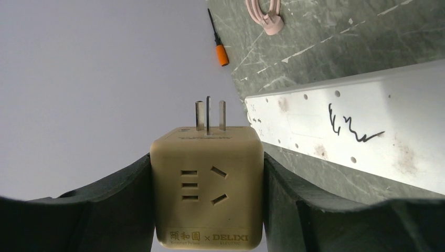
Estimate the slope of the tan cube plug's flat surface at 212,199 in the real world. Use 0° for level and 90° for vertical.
70°
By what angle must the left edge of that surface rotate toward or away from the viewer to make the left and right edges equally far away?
turn it 6° toward the viewer
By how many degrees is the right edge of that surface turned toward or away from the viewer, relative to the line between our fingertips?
3° toward the viewer
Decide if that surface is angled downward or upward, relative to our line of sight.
downward
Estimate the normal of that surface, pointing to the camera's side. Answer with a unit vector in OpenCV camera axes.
[-0.06, 0.12, -0.99]
